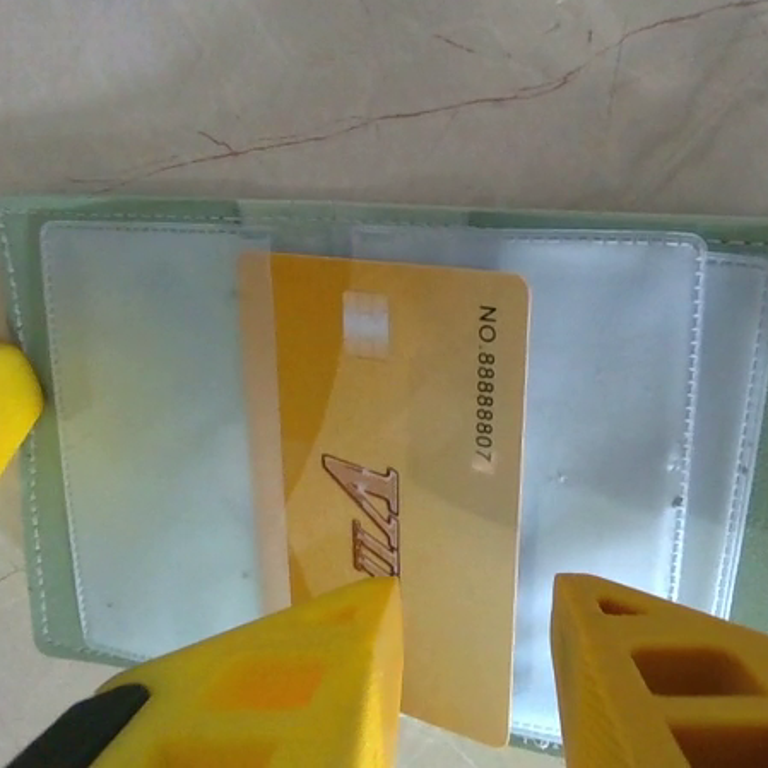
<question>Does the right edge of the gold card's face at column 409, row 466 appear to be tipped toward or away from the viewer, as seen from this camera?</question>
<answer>Toward</answer>
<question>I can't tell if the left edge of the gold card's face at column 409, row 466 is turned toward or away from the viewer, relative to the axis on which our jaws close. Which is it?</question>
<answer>Away</answer>
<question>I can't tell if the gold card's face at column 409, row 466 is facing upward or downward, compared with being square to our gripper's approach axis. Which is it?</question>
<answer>Up</answer>
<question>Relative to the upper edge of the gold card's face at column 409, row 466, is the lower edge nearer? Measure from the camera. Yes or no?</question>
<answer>No</answer>
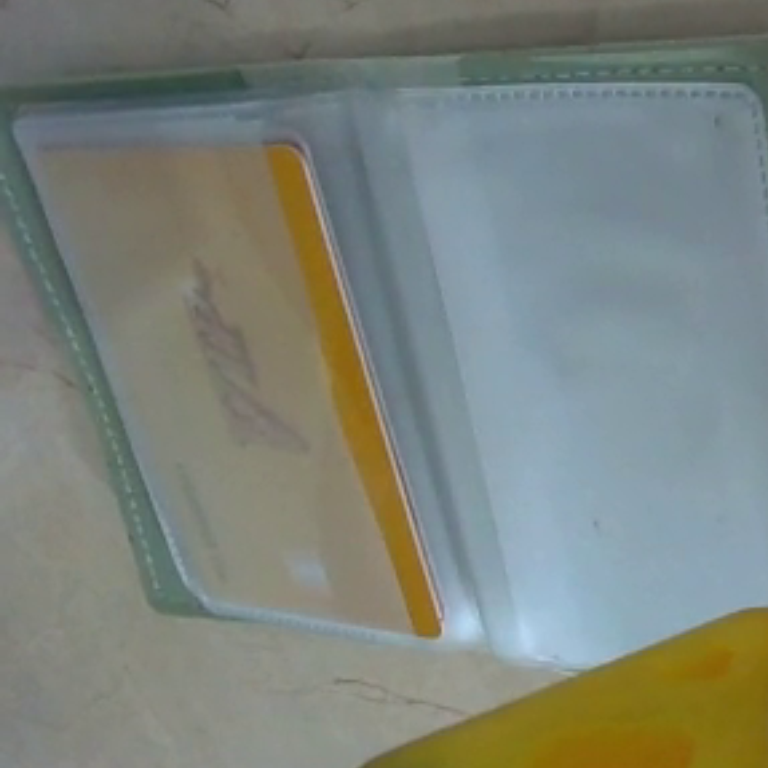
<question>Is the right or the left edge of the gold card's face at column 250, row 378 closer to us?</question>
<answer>Right</answer>
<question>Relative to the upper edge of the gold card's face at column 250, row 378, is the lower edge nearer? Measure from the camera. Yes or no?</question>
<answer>No</answer>
